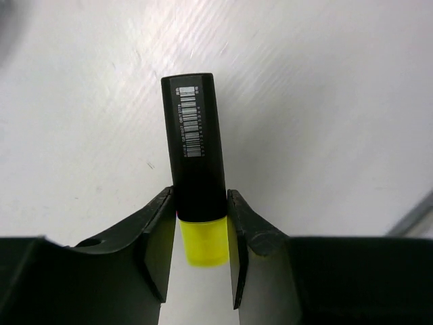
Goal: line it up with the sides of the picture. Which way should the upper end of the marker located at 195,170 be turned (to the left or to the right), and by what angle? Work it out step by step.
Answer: Ends: upper 182,74; lower 209,266
Result: turn it to the right by 8 degrees
